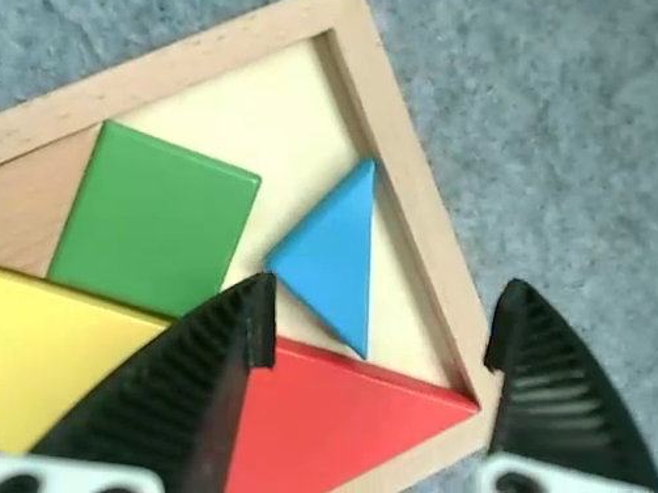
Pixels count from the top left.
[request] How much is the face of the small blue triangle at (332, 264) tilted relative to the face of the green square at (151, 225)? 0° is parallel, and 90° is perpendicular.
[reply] 1°
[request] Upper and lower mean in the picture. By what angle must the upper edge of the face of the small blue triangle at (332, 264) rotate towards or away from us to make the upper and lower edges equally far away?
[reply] Turn it 14° away from us
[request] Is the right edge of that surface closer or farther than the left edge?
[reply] Farther
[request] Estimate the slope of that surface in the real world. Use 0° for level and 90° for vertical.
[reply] 1°
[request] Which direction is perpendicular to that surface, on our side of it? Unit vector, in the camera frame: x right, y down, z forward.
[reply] [0.24, 0.21, -0.95]
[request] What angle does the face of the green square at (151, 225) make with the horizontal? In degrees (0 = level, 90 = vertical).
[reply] 1°
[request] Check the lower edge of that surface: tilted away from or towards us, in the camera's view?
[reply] Away
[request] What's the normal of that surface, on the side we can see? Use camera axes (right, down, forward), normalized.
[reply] [0.22, 0.21, -0.95]
